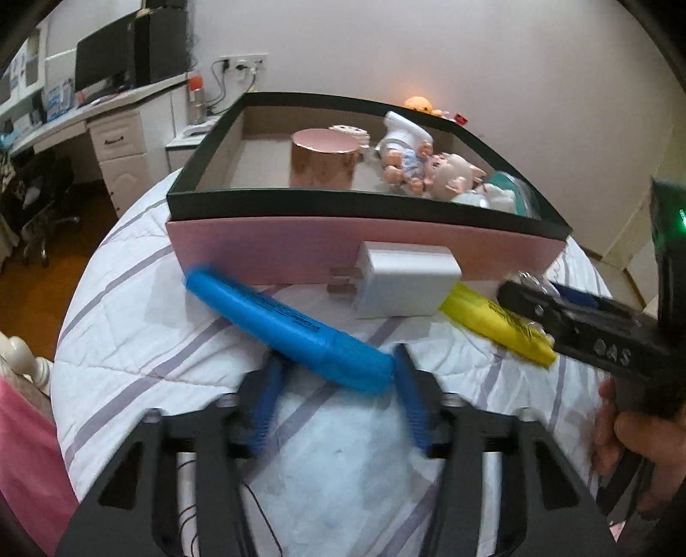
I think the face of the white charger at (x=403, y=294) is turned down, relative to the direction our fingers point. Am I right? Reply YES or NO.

YES

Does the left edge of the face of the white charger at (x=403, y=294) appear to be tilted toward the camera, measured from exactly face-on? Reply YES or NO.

YES

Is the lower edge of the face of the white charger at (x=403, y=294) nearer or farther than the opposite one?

Farther.

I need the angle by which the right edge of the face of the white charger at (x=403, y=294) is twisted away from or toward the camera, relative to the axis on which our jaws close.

8 degrees away.

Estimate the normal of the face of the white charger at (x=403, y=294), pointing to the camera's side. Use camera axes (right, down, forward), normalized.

(0.15, 0.71, -0.68)

